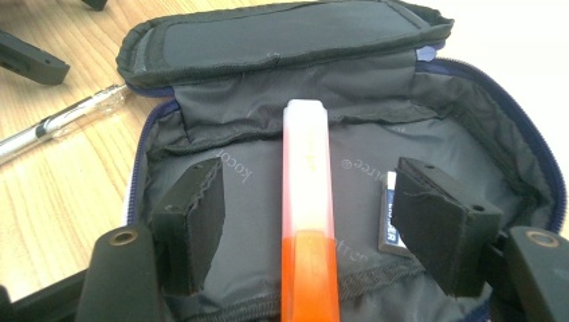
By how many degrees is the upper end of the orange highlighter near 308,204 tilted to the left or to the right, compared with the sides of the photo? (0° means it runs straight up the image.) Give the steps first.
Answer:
Ends: upper 304,99; lower 311,321
Result: 2 degrees left
